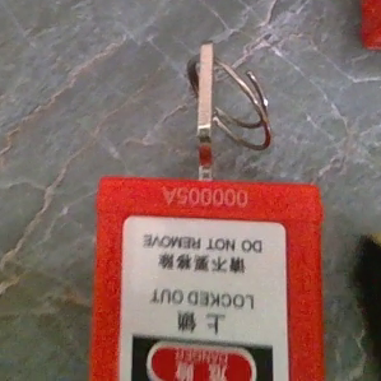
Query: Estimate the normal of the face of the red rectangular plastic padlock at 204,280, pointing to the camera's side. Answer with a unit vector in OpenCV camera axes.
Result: x=-0.04, y=0.03, z=-1.00
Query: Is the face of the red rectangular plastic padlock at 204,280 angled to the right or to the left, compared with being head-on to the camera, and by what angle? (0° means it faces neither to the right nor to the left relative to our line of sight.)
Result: left by 1 degree
